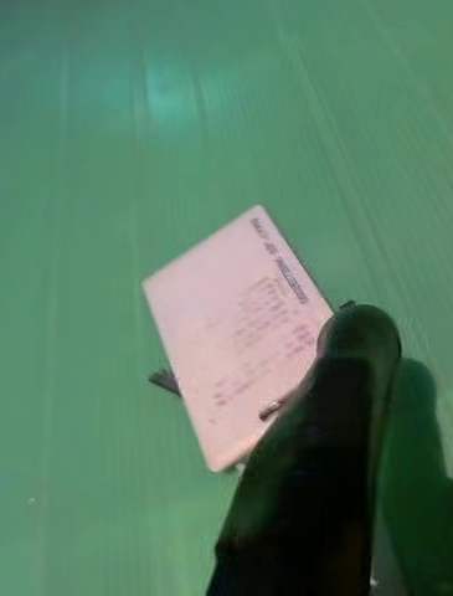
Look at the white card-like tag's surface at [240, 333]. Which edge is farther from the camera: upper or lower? the upper edge
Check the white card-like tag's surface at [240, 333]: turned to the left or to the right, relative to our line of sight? to the left
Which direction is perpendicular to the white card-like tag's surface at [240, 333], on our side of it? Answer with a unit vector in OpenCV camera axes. (-0.54, -0.46, -0.71)
